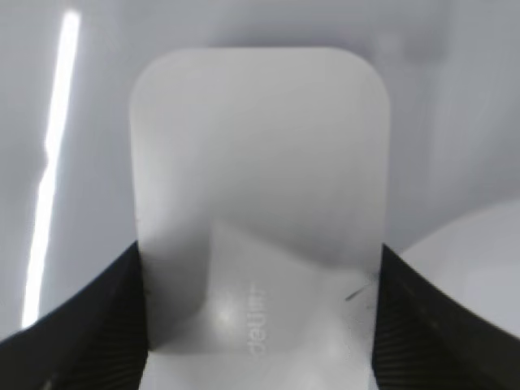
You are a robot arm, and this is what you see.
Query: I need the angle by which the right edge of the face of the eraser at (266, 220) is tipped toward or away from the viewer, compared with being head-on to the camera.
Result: 2 degrees toward.
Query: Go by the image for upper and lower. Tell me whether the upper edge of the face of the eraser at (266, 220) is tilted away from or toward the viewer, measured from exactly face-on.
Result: Toward.
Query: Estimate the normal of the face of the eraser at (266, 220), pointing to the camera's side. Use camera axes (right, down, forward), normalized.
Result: x=-0.05, y=0.24, z=-0.97
